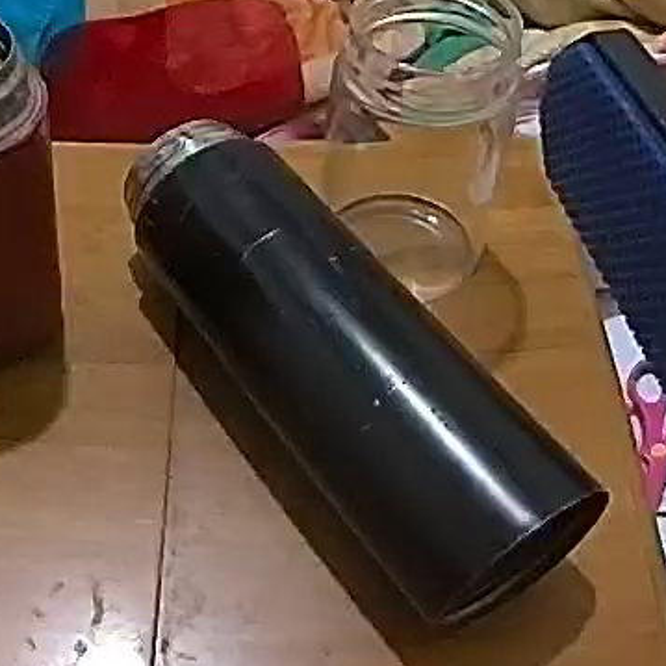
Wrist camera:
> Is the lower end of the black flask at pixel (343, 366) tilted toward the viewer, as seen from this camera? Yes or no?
yes
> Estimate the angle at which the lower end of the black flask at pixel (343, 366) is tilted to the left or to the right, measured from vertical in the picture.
40 degrees to the right
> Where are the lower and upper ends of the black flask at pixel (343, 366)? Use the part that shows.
(530, 584) and (160, 137)
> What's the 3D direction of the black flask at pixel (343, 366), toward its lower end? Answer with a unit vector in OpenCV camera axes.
[0.55, 0.68, -0.48]
